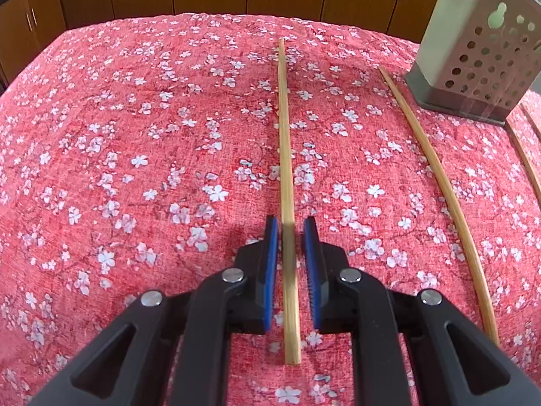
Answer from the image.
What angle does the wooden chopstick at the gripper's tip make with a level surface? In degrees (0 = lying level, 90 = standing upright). 0 deg
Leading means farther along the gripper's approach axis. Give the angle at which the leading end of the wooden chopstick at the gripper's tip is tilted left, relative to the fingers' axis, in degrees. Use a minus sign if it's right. 3
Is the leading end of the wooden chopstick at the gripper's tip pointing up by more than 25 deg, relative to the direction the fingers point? Yes
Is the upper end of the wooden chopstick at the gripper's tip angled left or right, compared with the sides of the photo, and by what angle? Left by 2 deg
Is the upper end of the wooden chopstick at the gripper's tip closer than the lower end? No
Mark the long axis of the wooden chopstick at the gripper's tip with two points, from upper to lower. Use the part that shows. 281,38 and 294,365
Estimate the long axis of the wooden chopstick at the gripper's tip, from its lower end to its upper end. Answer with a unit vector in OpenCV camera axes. (0.00, -0.87, 0.50)
